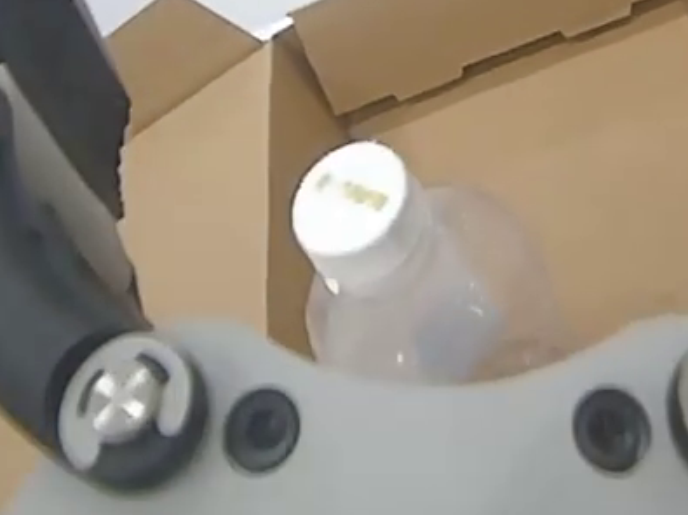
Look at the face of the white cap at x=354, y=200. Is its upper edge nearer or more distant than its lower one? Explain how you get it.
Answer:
Normal (right, down, forward): x=-0.34, y=-0.41, z=-0.85
Result: more distant
